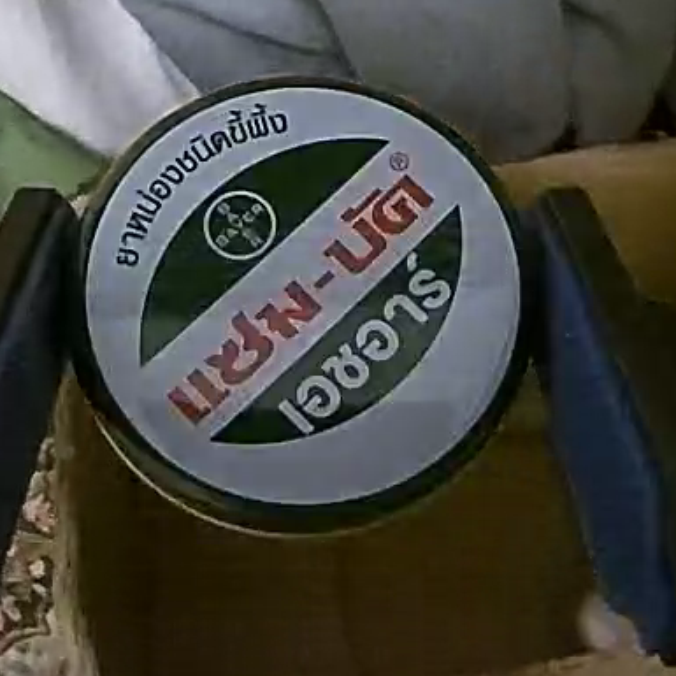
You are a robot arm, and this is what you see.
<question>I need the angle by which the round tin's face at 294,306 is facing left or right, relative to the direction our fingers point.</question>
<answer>2° left</answer>
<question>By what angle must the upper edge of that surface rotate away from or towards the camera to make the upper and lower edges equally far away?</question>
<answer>Turn it 8° towards the camera</answer>
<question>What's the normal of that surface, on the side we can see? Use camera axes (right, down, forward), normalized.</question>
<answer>x=0.03, y=-0.11, z=-0.99</answer>
